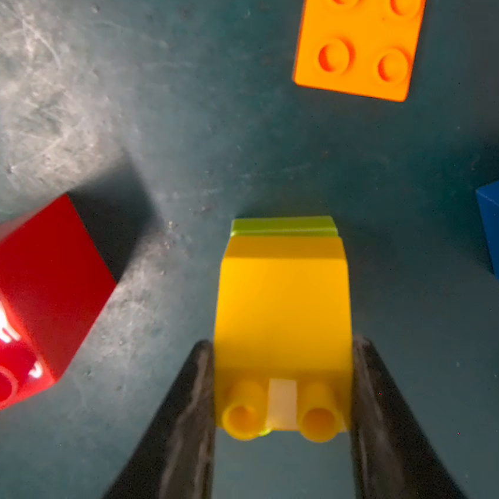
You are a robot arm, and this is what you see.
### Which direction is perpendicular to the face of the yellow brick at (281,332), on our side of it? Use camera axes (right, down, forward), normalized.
[-0.04, -0.14, -0.99]

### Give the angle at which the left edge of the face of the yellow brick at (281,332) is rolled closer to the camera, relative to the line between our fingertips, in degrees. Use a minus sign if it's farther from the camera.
0

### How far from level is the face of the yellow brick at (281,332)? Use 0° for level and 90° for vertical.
33°

